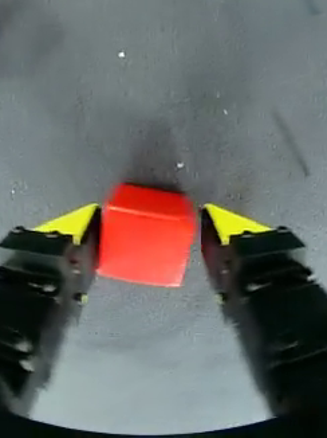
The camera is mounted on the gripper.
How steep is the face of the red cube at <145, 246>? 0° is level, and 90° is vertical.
4°

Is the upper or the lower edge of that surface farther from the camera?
The lower edge

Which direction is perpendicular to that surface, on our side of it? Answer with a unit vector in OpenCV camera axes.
x=-0.05, y=0.47, z=-0.88

